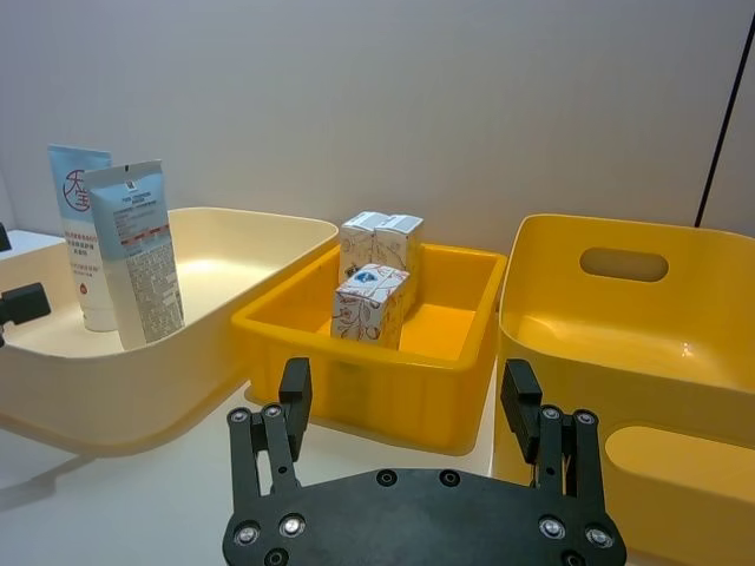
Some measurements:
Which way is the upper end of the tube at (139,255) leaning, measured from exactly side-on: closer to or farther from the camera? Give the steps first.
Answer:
Ends: upper (121,163); lower (156,342)
Axis, lower to upper (right, down, forward): x=-0.05, y=-0.96, z=-0.28
Result: closer to the camera
